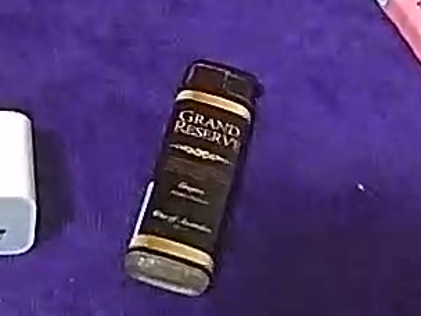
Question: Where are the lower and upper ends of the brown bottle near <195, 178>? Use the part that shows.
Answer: <161, 291> and <227, 65>

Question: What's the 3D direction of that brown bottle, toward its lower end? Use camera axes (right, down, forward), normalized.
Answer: x=-0.21, y=0.73, z=-0.65

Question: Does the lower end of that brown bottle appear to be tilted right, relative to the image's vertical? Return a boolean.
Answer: false

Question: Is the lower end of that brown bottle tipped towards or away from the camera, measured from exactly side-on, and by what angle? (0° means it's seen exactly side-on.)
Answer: 40 degrees towards the camera

